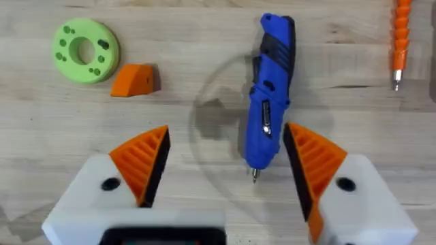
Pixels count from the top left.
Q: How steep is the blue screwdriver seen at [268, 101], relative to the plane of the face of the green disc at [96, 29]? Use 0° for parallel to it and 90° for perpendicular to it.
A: 3°
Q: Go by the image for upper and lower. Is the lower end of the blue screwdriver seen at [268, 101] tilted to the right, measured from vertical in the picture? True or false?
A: false
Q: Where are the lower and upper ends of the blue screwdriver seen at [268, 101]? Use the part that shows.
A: [255, 182] and [282, 14]
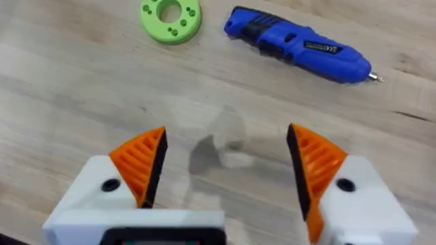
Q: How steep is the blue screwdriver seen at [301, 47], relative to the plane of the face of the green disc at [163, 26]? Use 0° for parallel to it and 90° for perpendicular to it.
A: 3°
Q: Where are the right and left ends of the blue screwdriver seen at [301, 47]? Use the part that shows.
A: [381, 83] and [229, 15]
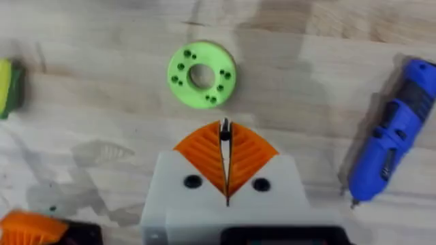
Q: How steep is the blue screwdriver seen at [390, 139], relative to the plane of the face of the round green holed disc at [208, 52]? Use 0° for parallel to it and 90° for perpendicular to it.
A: 3°
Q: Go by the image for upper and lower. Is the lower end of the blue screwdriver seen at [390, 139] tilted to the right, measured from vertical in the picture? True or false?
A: false
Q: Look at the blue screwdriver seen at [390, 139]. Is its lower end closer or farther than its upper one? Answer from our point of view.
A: farther
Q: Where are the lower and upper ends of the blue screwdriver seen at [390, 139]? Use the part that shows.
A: [352, 208] and [432, 62]
